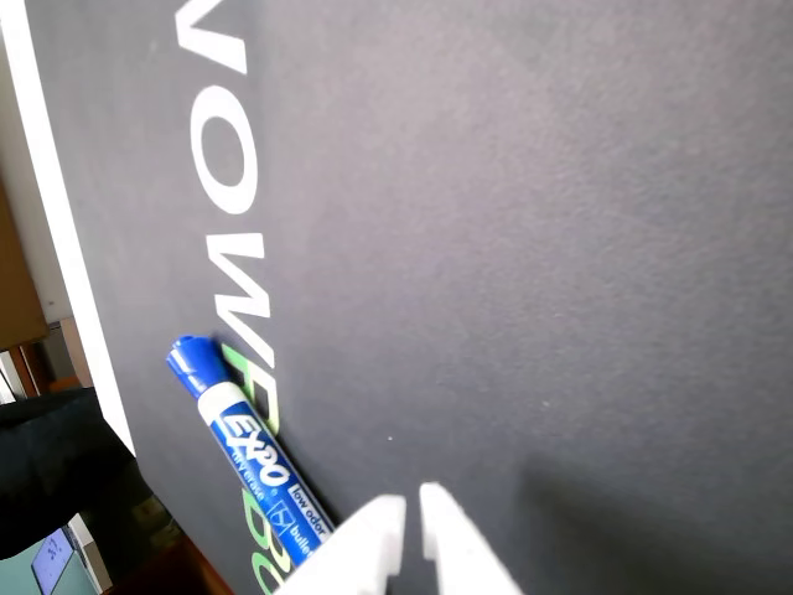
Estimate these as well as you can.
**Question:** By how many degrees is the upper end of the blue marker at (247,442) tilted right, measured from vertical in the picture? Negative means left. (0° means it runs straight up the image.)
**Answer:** -32

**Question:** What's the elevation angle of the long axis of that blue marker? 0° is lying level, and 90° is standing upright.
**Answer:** 2 degrees

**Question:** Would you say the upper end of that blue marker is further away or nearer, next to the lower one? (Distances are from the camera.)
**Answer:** Further away

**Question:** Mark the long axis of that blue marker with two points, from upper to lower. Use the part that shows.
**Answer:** (181,337) and (315,551)

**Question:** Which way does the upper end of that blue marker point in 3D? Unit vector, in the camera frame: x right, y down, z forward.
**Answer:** [-0.63, -0.71, 0.33]

